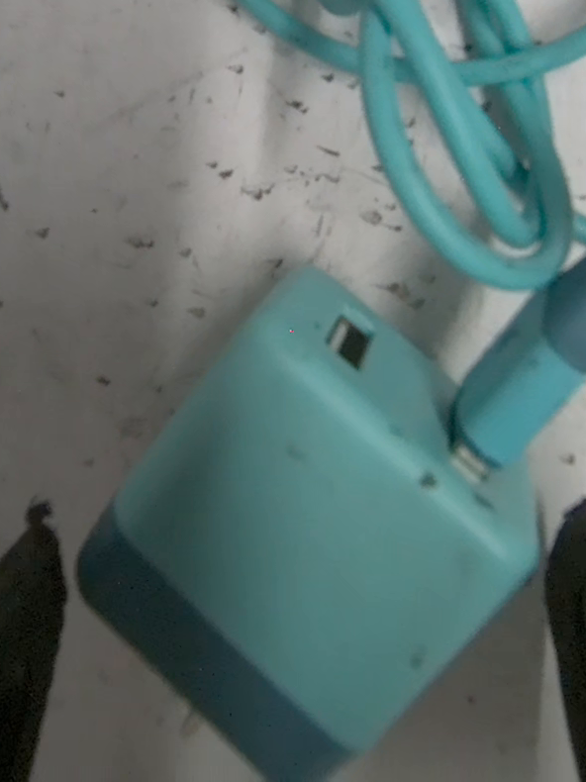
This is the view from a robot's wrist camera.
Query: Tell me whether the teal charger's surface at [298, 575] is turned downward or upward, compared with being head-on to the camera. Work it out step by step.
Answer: Normal (right, down, forward): (-0.17, 0.36, -0.92)
Result: down
